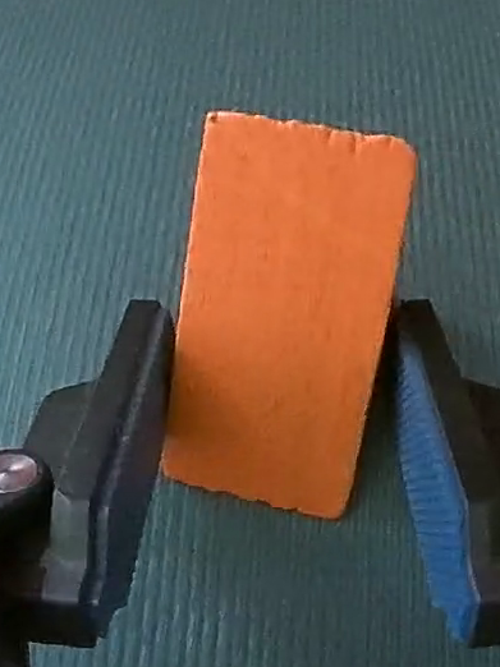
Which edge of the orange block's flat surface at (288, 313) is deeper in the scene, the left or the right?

The left edge.

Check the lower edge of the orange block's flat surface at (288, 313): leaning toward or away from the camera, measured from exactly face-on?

Away from the camera.

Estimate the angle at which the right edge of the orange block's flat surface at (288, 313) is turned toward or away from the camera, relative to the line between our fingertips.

11 degrees toward the camera.

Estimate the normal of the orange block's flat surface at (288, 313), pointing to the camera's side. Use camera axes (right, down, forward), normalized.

(-0.22, 0.32, -0.92)

